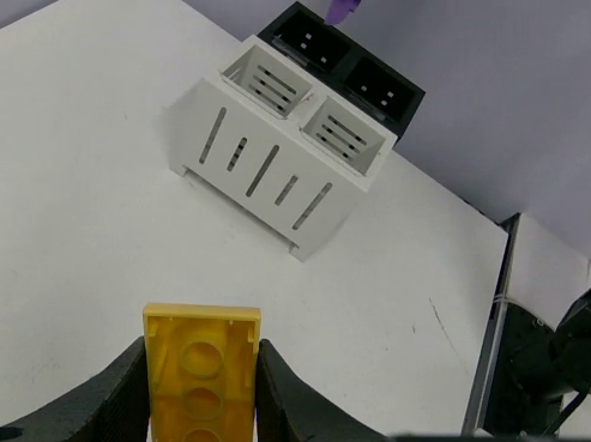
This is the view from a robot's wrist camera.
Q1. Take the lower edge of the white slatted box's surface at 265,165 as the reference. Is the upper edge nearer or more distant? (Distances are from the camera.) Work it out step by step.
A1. Normal (right, down, forward): (-0.38, 0.58, -0.72)
Result: nearer

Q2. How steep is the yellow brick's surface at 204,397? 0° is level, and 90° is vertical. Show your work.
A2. Normal (right, down, forward): (0.11, 0.20, -0.97)
Up: (0.44, -0.56, -0.70)
Result: 52°

